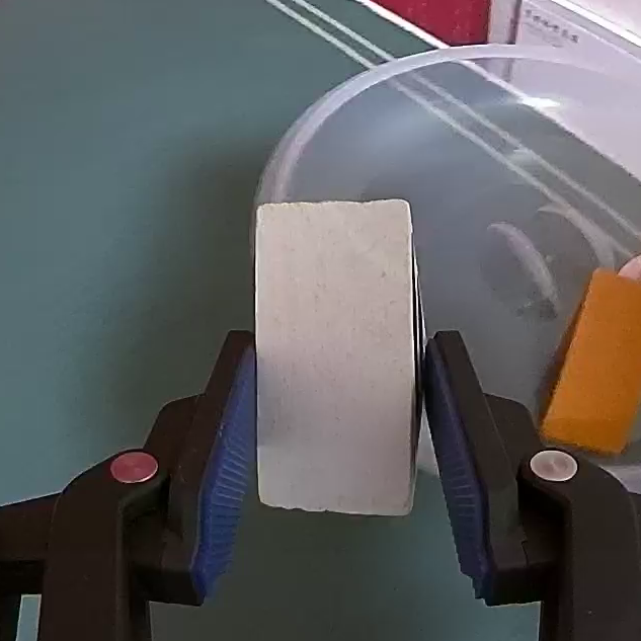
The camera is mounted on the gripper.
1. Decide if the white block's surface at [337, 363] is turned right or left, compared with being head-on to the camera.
Left.
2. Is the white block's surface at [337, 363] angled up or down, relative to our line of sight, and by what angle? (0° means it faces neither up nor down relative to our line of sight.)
7 degrees down.
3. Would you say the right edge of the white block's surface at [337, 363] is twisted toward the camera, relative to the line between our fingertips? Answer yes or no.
Yes.
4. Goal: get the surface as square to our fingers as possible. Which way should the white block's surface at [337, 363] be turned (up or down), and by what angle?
Turn it 25 degrees down.
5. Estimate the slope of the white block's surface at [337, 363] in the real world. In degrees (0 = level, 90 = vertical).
38 degrees.
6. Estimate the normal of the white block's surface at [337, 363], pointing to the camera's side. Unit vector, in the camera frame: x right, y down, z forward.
(-0.21, 0.05, -0.98)
